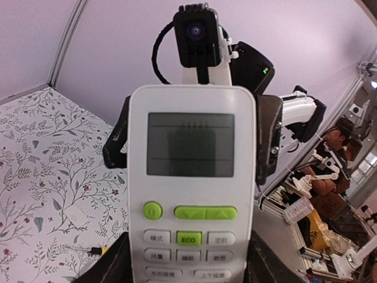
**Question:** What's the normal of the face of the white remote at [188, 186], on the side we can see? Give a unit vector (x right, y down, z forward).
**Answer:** [-0.04, -0.03, -1.00]

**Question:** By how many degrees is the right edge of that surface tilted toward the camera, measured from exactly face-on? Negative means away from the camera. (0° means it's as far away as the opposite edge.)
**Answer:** 2

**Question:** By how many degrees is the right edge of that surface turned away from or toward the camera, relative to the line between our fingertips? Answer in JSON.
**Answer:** {"direction": "toward", "degrees": 2}

